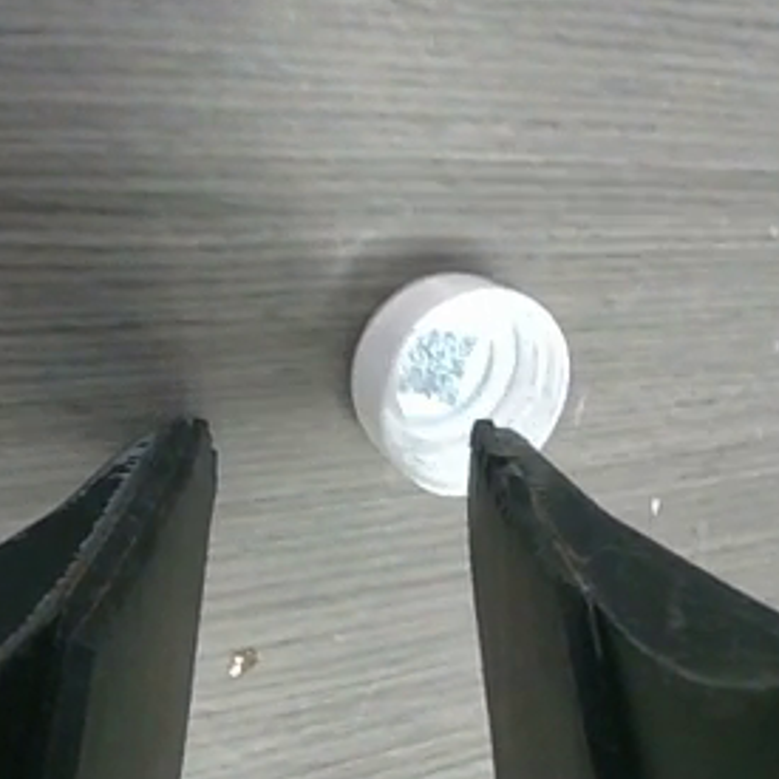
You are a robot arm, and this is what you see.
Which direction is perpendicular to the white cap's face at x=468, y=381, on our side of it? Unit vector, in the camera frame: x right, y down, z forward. x=0.44, y=0.44, z=-0.78
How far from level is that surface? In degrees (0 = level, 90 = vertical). 1°
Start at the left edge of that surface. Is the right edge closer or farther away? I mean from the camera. Farther away
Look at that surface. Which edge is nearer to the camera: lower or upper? The upper edge
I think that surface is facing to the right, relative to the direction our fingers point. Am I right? Yes
